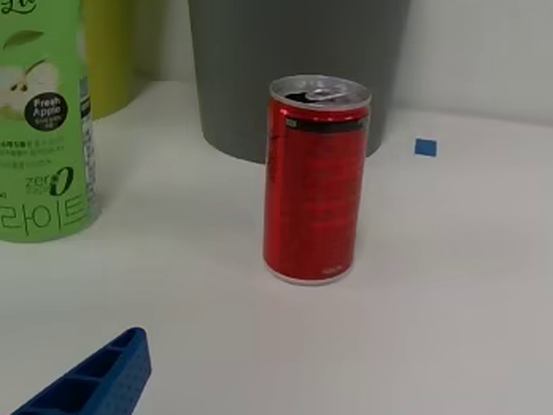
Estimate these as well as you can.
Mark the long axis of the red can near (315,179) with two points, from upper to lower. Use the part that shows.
(324,76) and (306,283)
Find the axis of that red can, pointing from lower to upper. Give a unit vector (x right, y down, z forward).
(0.05, -0.88, -0.47)
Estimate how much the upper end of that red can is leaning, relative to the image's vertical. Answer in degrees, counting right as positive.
5
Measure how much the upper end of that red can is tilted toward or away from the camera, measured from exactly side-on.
26 deg toward the camera
